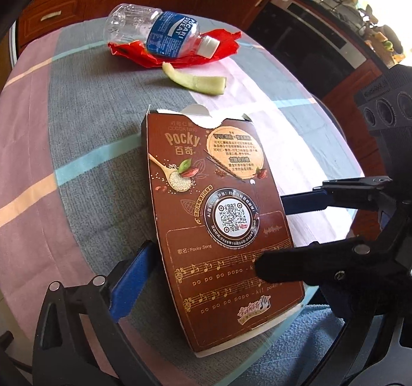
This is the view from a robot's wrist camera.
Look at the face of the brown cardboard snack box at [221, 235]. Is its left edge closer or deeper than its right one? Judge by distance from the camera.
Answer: Closer
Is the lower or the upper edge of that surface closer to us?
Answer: Lower
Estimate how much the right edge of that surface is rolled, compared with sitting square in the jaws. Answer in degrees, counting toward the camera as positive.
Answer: -26
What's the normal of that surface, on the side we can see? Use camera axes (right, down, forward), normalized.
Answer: (0.34, -0.34, -0.88)
